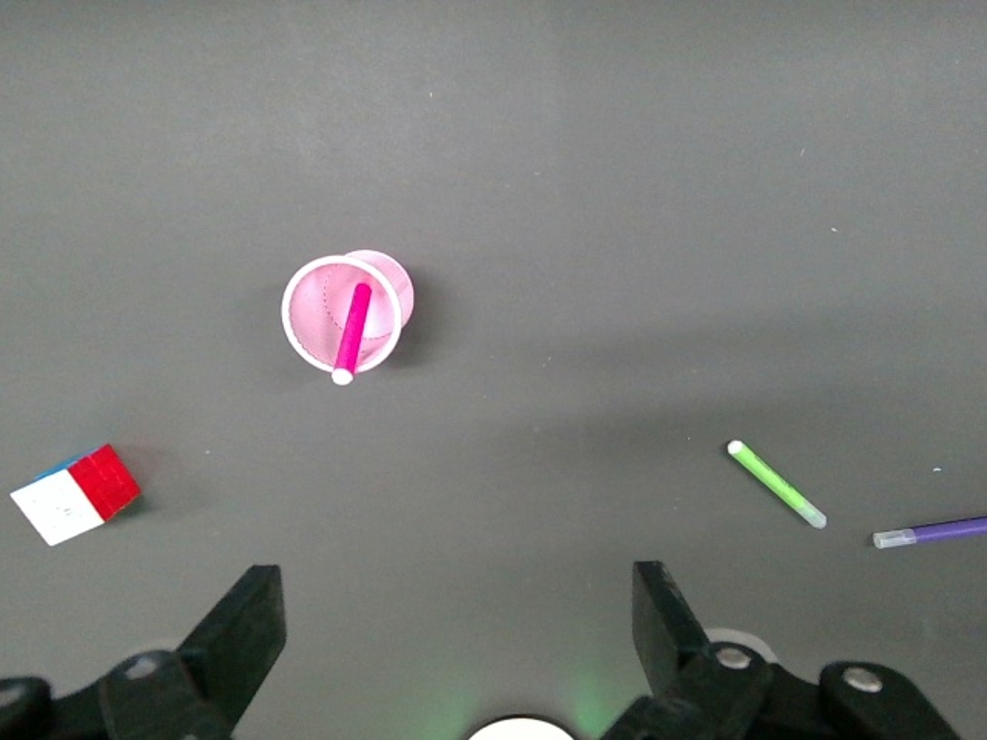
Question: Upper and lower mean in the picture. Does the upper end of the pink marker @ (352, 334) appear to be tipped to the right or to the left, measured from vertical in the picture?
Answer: Right.

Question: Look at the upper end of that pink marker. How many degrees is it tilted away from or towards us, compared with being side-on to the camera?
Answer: 38 degrees away.

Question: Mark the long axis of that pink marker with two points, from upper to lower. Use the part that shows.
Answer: (365, 283) and (340, 385)

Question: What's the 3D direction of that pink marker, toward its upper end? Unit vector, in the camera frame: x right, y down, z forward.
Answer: [0.05, -0.80, 0.59]

